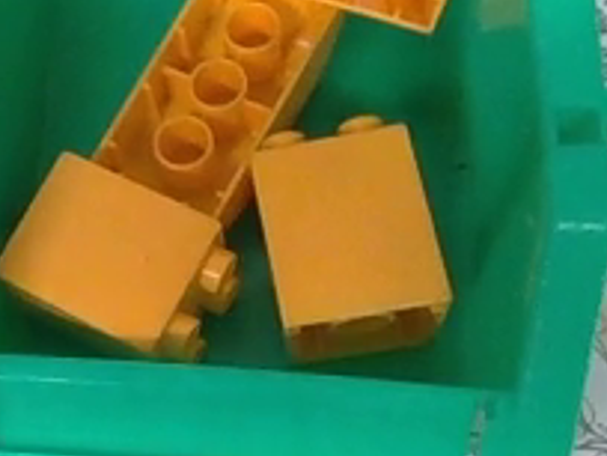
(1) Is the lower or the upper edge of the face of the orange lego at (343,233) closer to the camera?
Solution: Lower.
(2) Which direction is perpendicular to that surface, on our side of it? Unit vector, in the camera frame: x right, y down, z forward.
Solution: [-0.03, -0.33, -0.94]
